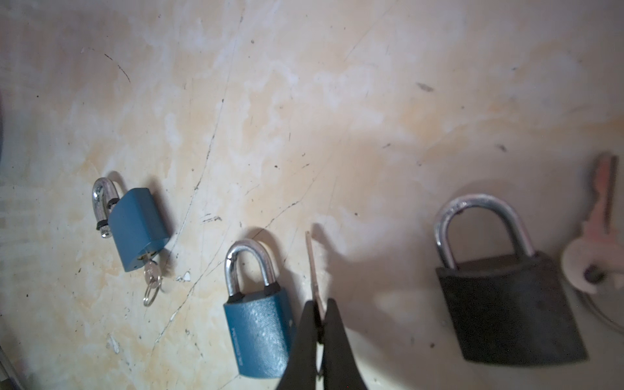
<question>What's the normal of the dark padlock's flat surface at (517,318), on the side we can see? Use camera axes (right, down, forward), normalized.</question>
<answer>(-0.39, -0.03, -0.92)</answer>
